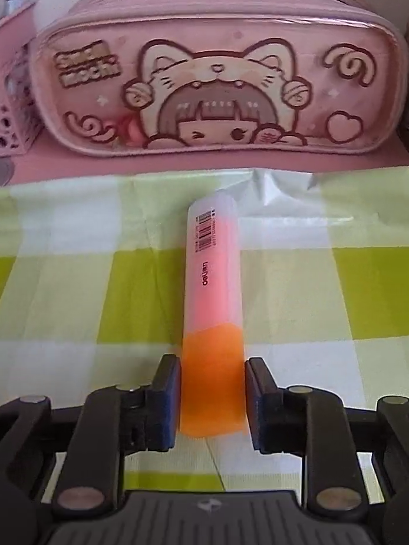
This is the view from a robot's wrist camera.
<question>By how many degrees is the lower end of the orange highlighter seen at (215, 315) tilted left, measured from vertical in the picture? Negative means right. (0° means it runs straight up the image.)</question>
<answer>0</answer>
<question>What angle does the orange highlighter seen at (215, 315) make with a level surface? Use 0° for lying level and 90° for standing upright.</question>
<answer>9 degrees</answer>
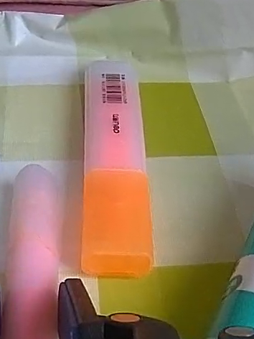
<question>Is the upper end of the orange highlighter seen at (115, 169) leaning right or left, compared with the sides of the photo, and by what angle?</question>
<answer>Left by 2 degrees</answer>
